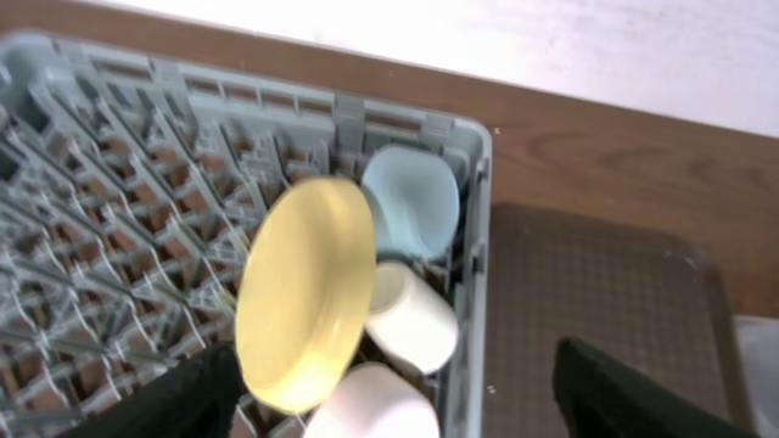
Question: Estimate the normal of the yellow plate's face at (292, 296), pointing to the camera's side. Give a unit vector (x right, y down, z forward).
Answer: [-0.75, -0.29, -0.60]

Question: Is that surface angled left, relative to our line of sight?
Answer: Yes.

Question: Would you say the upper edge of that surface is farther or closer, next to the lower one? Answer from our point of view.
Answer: Farther.

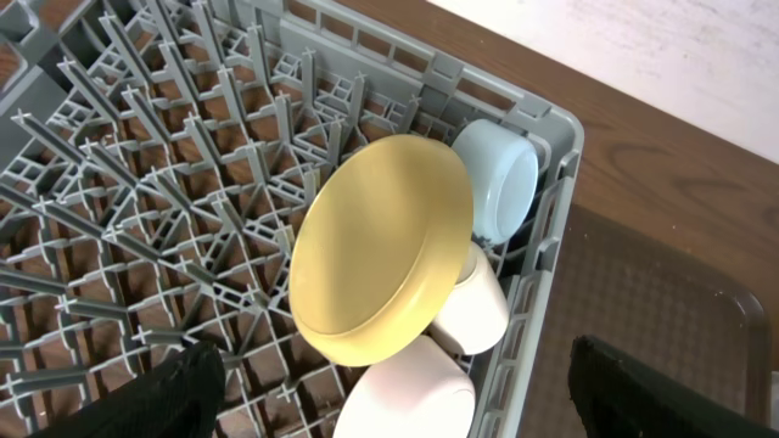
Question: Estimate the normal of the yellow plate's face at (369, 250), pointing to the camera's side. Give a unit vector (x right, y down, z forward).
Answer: [-0.68, -0.40, -0.61]

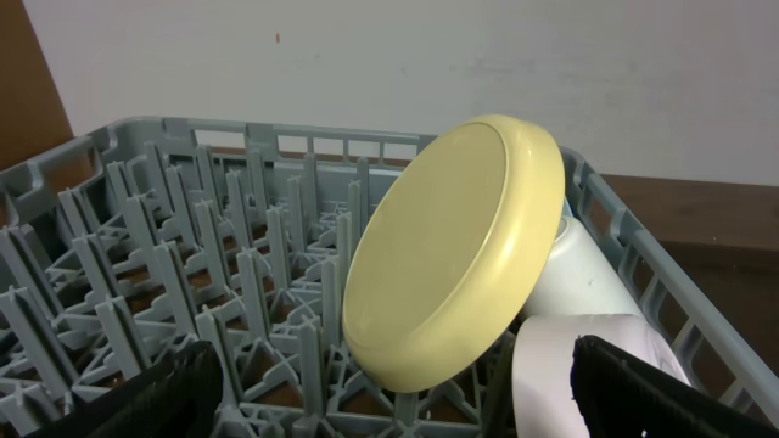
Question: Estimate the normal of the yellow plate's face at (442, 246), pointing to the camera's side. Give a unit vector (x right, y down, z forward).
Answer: [-0.80, -0.48, -0.36]

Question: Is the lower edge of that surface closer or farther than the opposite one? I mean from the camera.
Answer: Closer.

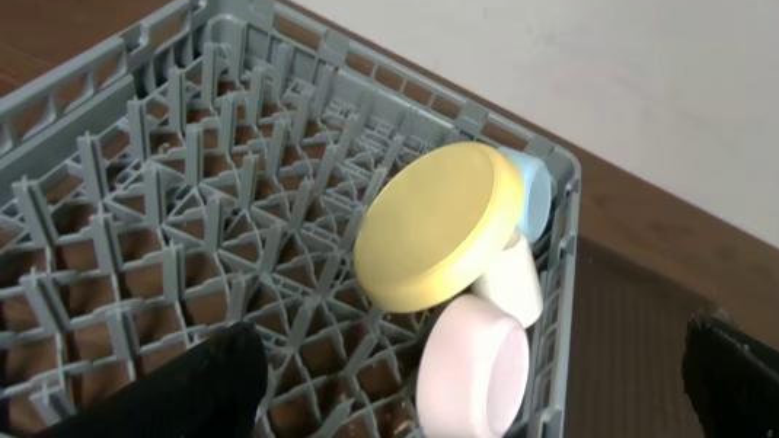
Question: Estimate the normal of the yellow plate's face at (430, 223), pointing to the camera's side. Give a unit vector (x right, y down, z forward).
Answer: [-0.62, -0.58, -0.53]

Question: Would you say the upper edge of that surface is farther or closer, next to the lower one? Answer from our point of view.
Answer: Farther.

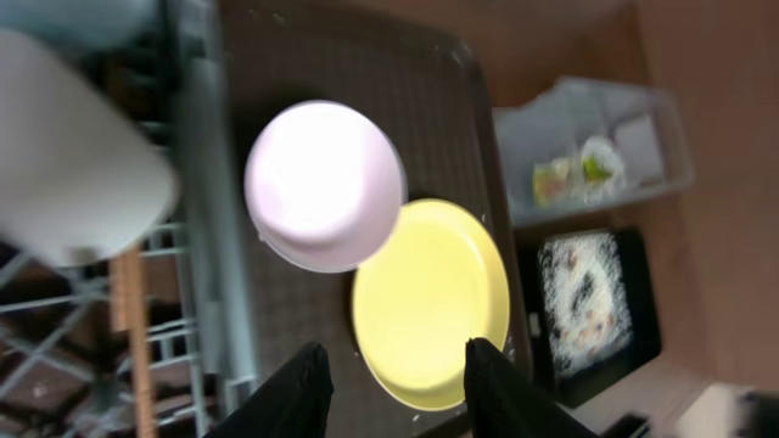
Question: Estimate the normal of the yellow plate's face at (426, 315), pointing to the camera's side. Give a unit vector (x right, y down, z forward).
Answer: [0.57, -0.14, -0.81]

